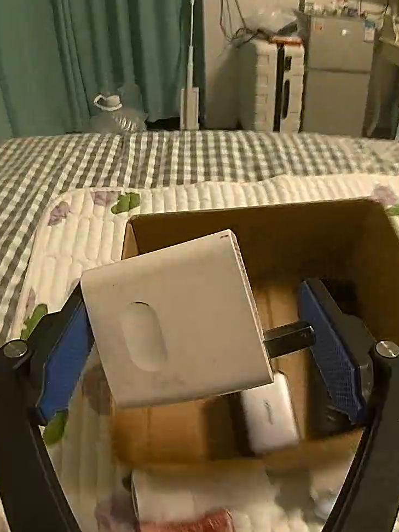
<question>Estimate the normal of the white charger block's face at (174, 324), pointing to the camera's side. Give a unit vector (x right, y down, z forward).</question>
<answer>[-0.18, 0.00, -0.98]</answer>
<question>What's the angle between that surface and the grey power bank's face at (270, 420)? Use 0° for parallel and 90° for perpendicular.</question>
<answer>37 degrees</answer>
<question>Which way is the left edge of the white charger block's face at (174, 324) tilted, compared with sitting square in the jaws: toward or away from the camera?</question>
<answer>away from the camera</answer>
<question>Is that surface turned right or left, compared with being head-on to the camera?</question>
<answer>left</answer>
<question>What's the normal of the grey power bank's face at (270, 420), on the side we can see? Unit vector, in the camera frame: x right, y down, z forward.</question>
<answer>[0.05, -0.57, -0.82]</answer>
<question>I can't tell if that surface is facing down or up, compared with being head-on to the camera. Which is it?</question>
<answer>up</answer>
